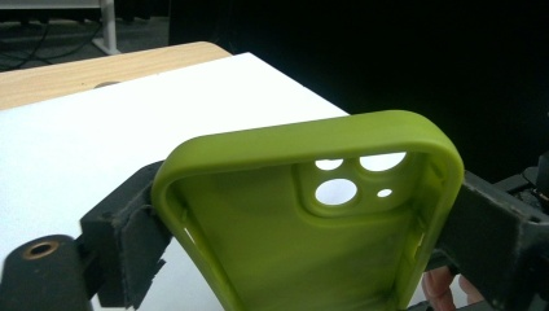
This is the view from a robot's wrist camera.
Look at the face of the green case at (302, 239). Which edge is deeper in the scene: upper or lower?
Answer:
lower
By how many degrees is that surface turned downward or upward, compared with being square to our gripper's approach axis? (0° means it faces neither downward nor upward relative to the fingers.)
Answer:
13° down
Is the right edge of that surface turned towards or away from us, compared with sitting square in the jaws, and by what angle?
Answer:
3° away
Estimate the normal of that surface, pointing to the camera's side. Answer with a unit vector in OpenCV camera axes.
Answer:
[0.04, 0.52, -0.85]
